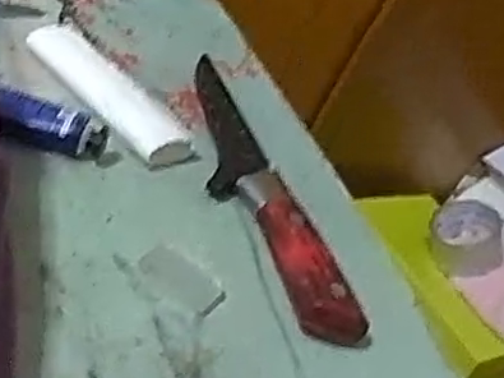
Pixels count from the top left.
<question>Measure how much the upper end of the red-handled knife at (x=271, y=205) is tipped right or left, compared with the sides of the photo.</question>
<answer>29° left.</answer>
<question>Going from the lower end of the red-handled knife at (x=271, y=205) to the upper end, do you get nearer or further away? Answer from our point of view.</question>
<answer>Further away.</answer>
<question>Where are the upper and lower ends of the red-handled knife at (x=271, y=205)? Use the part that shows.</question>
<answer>(x=191, y=62) and (x=348, y=351)</answer>
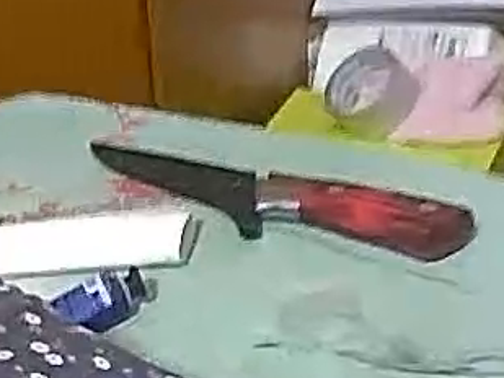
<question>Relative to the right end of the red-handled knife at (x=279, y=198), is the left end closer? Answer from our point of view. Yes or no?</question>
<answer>No.</answer>
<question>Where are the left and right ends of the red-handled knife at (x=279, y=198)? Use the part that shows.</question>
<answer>(x=86, y=160) and (x=473, y=241)</answer>
